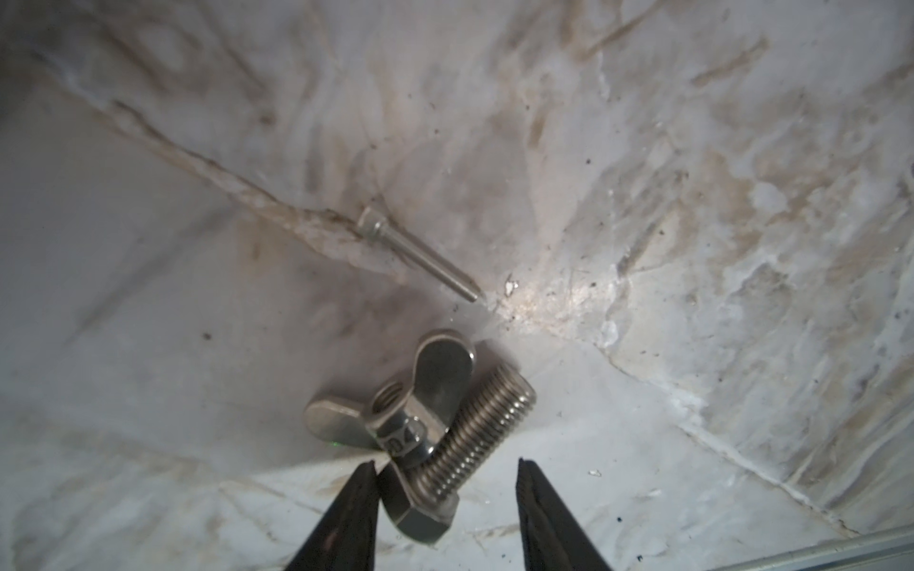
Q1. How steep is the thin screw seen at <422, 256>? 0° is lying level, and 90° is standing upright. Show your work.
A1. Ends: right <479, 296>; left <362, 213>
Axis, left to right (right, down, forward): (0.81, 0.53, 0.26)
Up: (0.12, 0.35, -0.93)
Result: 3 degrees

